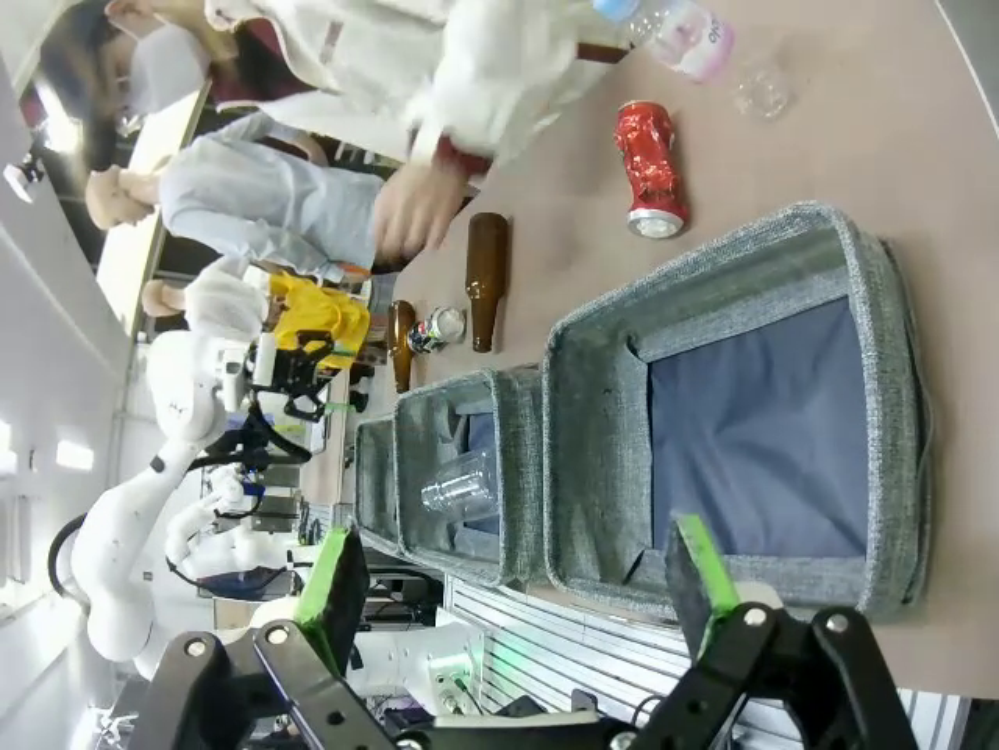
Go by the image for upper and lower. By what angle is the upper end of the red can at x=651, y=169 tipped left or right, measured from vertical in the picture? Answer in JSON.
{"direction": "left", "degrees": 10}

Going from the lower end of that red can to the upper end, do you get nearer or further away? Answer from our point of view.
further away

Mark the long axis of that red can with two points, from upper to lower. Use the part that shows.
x=639, y=101 and x=662, y=238

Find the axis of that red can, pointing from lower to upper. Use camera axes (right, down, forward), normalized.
(-0.03, -0.98, 0.22)

